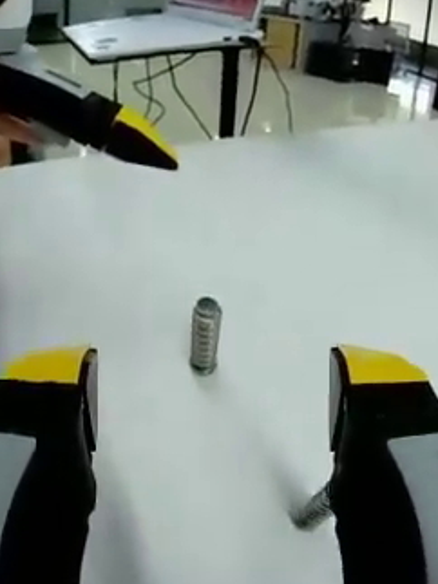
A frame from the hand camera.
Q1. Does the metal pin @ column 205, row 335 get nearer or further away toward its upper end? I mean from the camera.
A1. nearer

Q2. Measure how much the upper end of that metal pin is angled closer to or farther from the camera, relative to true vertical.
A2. 1° farther

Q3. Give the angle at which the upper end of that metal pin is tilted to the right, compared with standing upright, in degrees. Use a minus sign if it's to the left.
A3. 1

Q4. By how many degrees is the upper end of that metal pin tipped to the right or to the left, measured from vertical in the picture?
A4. 5° right

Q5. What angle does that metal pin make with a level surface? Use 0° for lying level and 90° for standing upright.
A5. 88°

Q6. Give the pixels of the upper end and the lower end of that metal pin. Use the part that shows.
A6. column 208, row 297 and column 201, row 373

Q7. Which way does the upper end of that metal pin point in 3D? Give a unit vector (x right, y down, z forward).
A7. (0.07, -0.75, -0.66)

